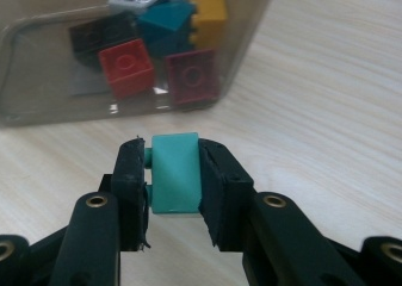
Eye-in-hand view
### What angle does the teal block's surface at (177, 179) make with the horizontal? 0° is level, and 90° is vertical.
2 degrees

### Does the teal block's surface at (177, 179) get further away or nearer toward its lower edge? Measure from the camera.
nearer

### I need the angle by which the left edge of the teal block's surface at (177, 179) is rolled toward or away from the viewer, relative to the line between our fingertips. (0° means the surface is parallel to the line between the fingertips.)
4 degrees away

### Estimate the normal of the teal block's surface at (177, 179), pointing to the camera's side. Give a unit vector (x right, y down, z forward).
[0.12, -0.43, -0.90]

